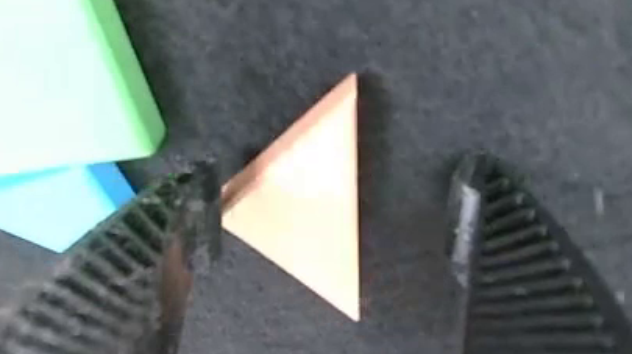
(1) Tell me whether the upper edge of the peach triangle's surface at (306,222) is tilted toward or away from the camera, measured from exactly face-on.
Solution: Toward
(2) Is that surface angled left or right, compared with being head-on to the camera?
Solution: Left
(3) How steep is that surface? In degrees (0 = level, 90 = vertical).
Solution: 1°
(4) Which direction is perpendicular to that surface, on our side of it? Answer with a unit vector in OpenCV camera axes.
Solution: (-0.17, 0.62, -0.77)
